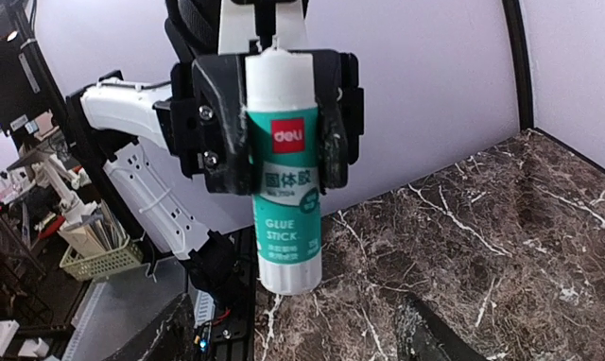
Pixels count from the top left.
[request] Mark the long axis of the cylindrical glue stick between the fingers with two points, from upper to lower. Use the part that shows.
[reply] (281,49) and (290,294)
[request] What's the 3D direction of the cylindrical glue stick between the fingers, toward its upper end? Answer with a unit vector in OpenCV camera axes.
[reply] x=-0.02, y=-0.95, z=-0.31
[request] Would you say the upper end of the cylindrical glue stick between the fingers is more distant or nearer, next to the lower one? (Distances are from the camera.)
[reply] Nearer
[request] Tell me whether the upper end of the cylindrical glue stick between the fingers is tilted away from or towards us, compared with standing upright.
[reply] Away
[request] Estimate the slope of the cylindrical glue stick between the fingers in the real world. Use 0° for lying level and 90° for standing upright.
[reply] 67°
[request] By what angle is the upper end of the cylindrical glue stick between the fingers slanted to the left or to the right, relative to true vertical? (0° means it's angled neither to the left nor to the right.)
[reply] Right by 22°
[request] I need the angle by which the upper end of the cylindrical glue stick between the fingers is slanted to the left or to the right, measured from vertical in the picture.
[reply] Left by 2°
